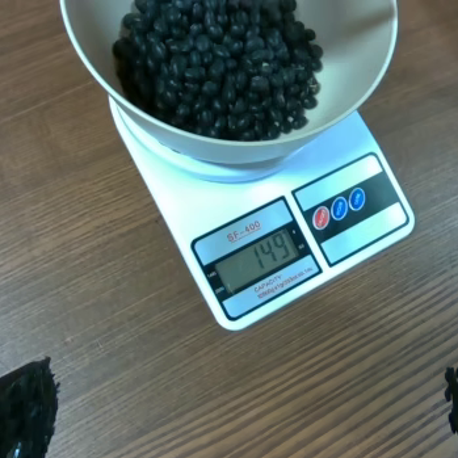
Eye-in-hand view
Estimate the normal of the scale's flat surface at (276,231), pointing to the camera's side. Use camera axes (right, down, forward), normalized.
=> x=0.11, y=-0.14, z=-0.98
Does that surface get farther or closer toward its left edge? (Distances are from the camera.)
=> closer
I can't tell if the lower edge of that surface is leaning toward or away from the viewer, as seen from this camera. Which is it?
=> toward
